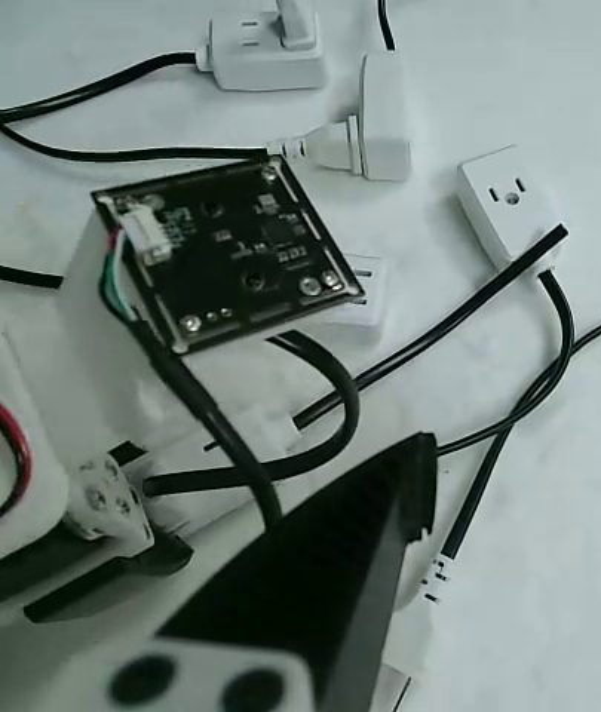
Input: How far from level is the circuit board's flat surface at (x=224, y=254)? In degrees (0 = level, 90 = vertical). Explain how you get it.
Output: Normal (right, down, forward): x=0.07, y=-0.40, z=-0.91
Up: x=-0.17, y=-0.37, z=-0.91
Result: 13 degrees
